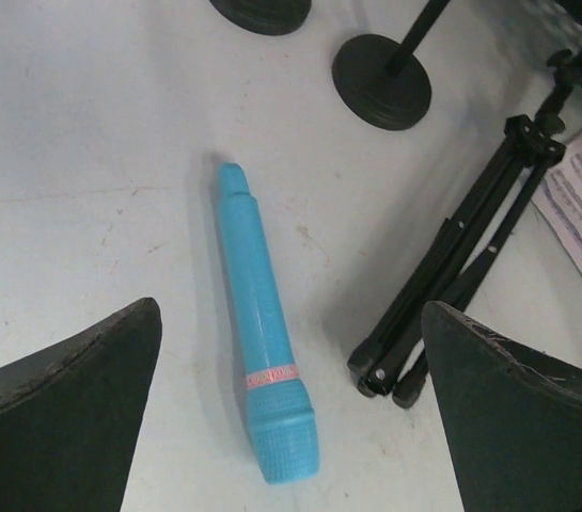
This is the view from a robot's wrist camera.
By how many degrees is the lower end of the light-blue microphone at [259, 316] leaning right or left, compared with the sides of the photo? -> 12° right
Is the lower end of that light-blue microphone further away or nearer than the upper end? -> Nearer
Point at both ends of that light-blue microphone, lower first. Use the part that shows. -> [293, 480] and [227, 163]
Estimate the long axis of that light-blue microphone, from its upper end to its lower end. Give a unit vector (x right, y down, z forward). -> x=0.22, y=0.91, z=-0.36
